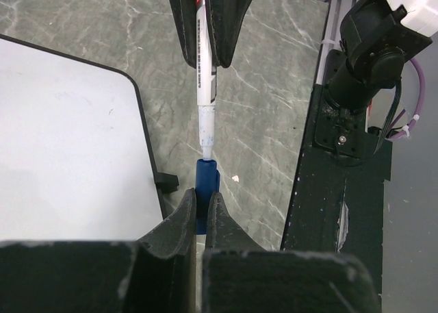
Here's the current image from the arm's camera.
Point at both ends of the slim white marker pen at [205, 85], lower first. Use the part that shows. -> [208, 159] and [202, 0]
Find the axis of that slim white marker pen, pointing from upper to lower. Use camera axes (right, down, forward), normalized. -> x=0.02, y=0.95, z=0.30
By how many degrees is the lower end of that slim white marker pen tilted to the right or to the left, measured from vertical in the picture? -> Right by 2 degrees.
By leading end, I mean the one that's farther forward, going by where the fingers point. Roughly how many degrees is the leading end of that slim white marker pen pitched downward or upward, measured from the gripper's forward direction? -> Up by 59 degrees.
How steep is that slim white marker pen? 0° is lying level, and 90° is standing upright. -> 45 degrees.
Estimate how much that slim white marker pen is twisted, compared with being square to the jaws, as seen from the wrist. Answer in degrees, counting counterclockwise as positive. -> 2
